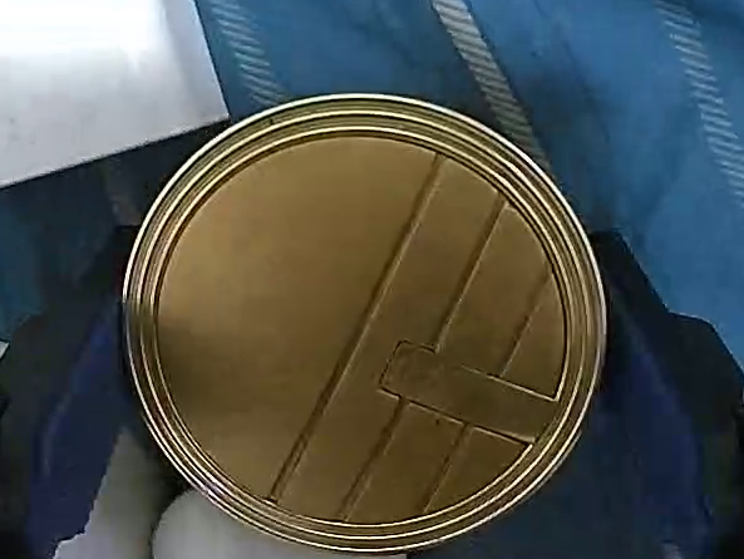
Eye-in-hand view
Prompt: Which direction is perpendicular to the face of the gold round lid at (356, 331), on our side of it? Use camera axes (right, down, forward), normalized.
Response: (-0.06, 0.21, -0.98)

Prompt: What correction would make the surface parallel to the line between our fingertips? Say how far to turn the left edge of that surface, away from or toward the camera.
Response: turn it 5° toward the camera

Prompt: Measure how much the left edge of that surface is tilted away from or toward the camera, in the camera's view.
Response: 4° away from the camera

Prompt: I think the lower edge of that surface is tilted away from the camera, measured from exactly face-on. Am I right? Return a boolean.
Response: true

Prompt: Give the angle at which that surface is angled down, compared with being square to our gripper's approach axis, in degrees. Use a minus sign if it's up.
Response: -20

